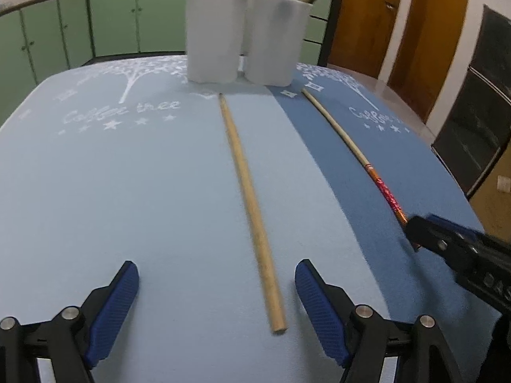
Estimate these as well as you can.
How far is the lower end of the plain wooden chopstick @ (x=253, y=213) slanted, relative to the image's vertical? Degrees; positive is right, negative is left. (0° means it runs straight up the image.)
14
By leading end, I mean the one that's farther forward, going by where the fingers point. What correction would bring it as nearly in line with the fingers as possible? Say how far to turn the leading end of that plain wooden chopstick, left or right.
Turn it 8° right
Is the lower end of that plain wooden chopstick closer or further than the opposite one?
Closer
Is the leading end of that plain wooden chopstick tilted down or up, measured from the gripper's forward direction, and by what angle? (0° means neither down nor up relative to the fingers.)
35° up
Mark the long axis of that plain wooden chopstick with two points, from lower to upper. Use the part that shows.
(x=280, y=333) and (x=220, y=93)
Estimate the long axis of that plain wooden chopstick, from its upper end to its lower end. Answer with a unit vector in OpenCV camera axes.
[0.21, 0.75, -0.63]
